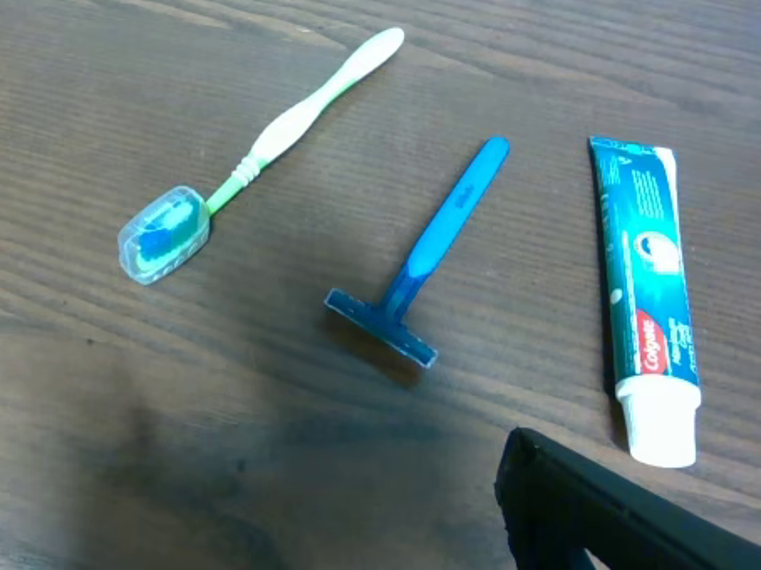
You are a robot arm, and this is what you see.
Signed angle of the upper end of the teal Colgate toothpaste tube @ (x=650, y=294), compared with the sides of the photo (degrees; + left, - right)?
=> 6
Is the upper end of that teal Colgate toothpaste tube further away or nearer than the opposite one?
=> Further away.
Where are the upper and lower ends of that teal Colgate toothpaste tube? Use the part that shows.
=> (x=633, y=130) and (x=668, y=467)
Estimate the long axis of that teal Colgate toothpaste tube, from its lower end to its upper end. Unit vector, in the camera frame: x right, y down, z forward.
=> x=0.17, y=-0.81, z=0.56
